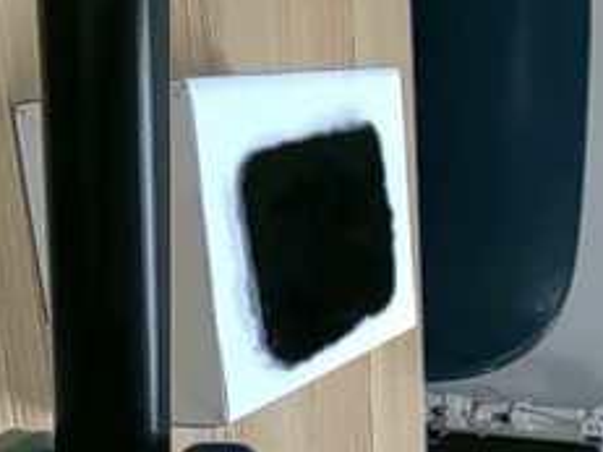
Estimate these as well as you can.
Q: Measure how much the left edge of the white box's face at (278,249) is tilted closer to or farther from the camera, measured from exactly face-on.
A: Closer by 52 degrees
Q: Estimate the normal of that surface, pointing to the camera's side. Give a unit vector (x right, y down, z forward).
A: [0.80, -0.03, -0.60]
